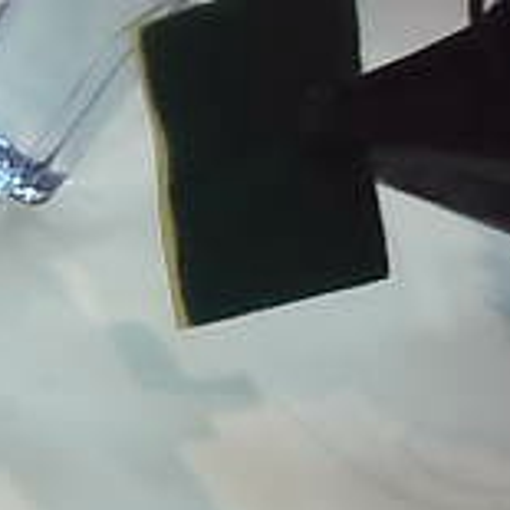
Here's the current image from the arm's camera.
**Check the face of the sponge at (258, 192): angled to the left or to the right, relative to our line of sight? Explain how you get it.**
Normal (right, down, forward): x=0.30, y=0.01, z=-0.95
Result: right

